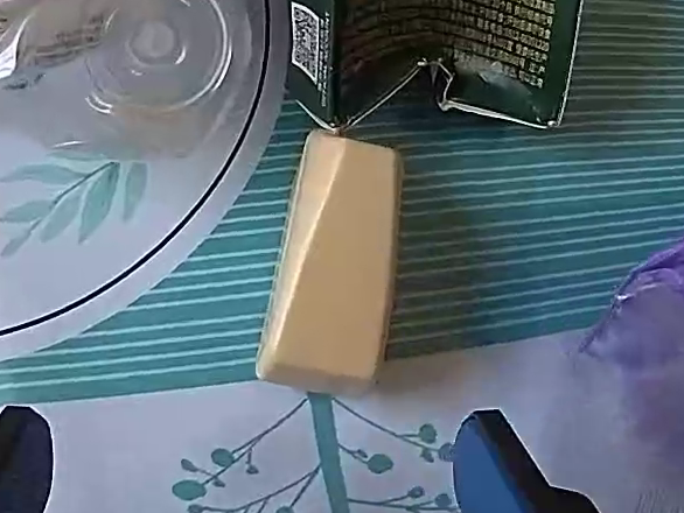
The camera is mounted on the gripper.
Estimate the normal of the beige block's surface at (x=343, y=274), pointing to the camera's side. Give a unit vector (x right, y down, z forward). (0.06, 0.02, -1.00)
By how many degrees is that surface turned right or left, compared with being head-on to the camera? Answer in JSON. {"direction": "right", "degrees": 4}
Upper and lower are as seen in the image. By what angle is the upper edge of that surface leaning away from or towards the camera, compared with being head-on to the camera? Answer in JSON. {"direction": "towards", "degrees": 2}
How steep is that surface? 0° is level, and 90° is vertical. 18°
